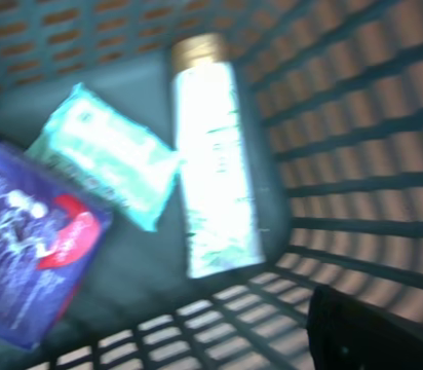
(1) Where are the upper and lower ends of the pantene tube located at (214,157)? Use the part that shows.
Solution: (197,36) and (230,275)
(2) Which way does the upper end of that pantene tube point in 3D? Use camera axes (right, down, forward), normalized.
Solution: [-0.13, -0.99, -0.09]
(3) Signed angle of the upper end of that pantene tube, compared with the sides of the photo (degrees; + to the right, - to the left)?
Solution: -8
